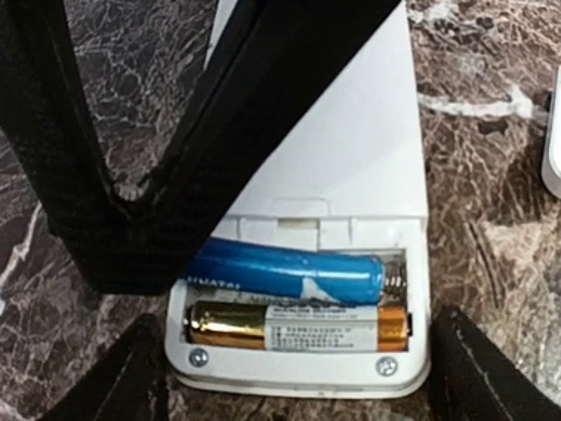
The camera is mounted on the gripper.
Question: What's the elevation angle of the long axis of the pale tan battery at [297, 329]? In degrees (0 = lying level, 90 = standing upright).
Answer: 0°

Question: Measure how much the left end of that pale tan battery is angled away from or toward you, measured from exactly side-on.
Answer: 7° away from me

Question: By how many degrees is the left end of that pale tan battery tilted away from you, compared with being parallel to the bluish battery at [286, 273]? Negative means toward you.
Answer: 4

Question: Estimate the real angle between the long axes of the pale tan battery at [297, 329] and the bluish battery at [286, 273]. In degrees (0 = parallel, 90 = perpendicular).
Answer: 8°

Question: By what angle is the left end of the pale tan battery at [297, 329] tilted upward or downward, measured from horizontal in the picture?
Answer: 1° upward

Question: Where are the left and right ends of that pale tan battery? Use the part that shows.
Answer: [185, 322] and [409, 328]

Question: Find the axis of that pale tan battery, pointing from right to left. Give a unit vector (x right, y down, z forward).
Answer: x=-0.99, y=0.00, z=0.15

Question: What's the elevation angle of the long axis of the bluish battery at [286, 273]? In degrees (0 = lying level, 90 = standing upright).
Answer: 5°

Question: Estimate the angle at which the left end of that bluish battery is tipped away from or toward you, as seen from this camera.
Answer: 5° away from me

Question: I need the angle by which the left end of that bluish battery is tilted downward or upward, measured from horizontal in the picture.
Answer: 9° upward

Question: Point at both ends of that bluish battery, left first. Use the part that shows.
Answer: [188, 256] and [384, 286]

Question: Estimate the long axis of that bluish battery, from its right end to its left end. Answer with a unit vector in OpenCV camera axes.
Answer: x=-0.98, y=-0.14, z=0.12

